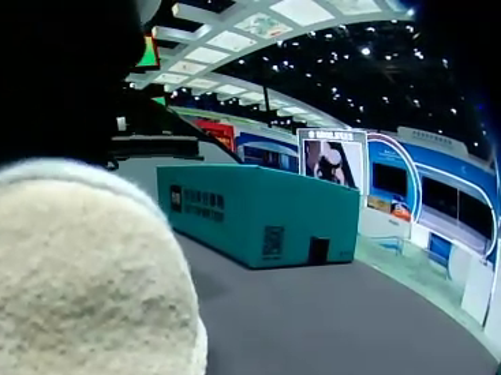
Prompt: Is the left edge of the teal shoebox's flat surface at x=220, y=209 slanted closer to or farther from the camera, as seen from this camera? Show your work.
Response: Normal (right, down, forward): x=-0.77, y=-0.04, z=-0.64
Result: farther from the camera

